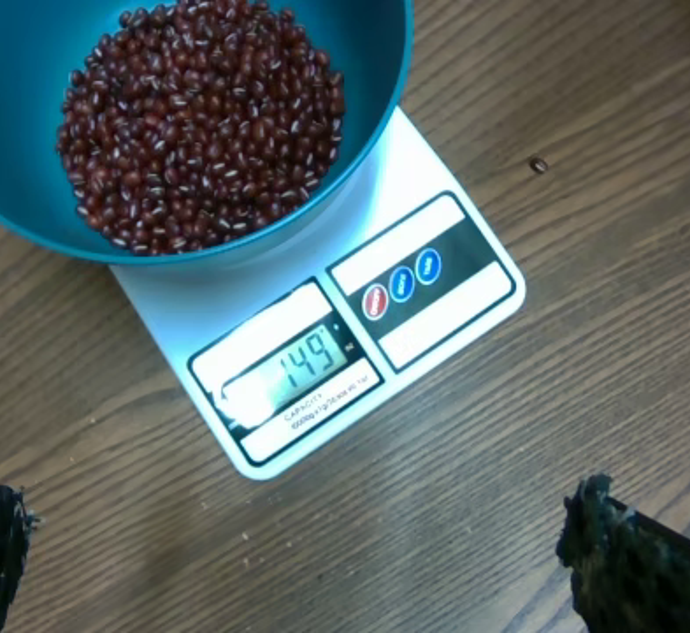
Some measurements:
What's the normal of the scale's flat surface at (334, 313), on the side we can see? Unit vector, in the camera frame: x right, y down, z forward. (0.10, -0.11, -0.99)
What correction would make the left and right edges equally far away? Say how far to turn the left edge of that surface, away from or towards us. turn it away from us by 5 degrees
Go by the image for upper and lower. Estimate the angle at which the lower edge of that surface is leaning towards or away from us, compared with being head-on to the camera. towards us by 7 degrees
